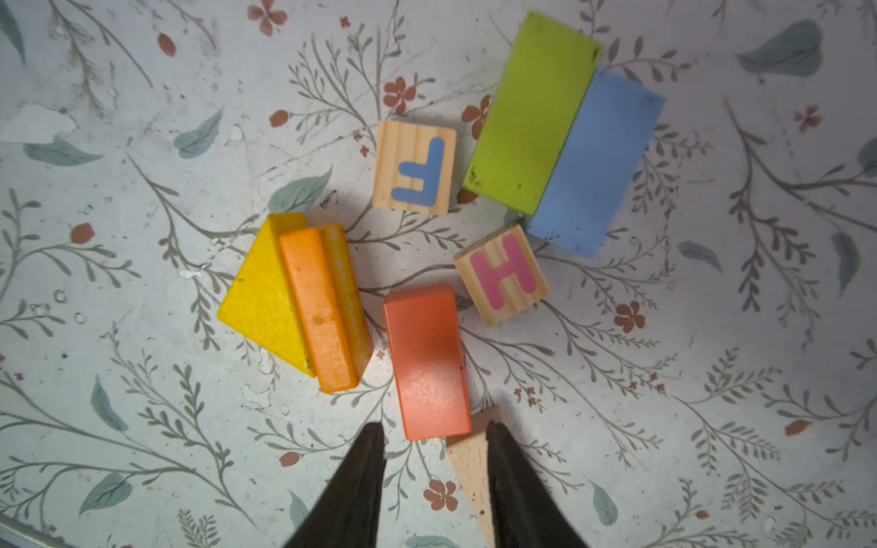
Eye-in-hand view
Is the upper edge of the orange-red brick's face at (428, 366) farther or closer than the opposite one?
Closer

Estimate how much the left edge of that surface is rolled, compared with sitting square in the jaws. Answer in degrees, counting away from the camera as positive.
1

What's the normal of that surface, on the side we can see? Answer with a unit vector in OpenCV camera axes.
[0.00, 0.19, -0.98]

